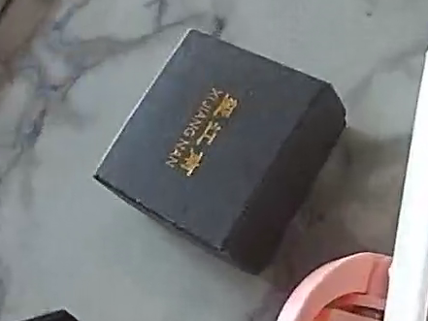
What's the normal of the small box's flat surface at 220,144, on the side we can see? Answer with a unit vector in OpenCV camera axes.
(-0.44, -0.41, -0.80)
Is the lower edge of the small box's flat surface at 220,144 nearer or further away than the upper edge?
nearer
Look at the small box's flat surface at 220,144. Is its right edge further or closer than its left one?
closer
